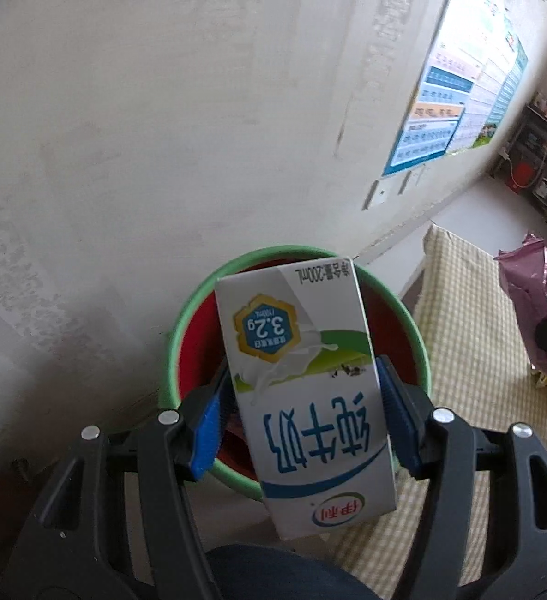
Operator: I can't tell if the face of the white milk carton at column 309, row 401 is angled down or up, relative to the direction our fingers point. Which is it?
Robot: up
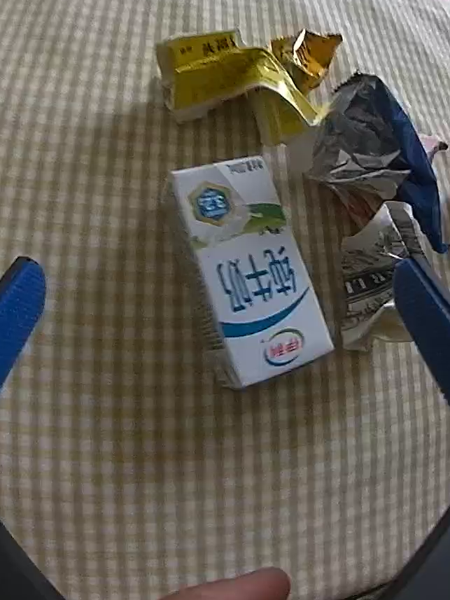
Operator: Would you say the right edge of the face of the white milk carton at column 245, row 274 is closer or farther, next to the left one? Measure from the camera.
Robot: farther
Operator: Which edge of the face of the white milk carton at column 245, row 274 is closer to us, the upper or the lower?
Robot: the lower edge
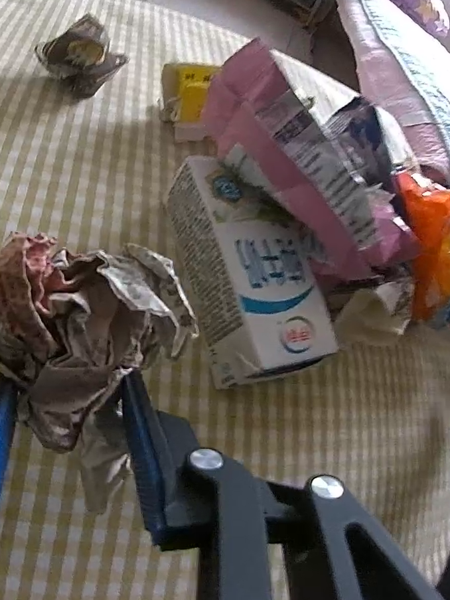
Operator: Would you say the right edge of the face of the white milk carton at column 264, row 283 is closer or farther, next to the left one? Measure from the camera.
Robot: farther
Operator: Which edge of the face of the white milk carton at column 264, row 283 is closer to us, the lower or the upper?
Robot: the lower edge
